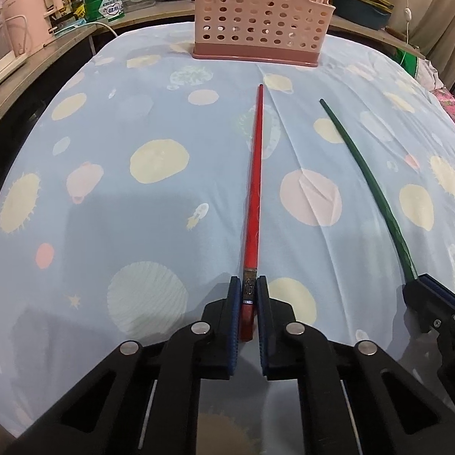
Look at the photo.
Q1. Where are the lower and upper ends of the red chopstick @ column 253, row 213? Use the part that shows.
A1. column 244, row 341 and column 260, row 84

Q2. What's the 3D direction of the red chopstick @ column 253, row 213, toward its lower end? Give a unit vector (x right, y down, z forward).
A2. [-0.11, 0.89, -0.45]

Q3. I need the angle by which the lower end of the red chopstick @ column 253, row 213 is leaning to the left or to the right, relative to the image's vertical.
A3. 4° left

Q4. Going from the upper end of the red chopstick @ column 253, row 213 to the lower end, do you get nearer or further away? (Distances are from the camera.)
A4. nearer

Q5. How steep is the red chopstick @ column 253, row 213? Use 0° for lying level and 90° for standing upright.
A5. 1°

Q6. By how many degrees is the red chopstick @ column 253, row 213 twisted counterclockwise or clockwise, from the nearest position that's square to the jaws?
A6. 5° CW

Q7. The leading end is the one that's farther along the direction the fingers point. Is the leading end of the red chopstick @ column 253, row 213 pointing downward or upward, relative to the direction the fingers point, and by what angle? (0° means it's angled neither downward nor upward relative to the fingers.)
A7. 46° up

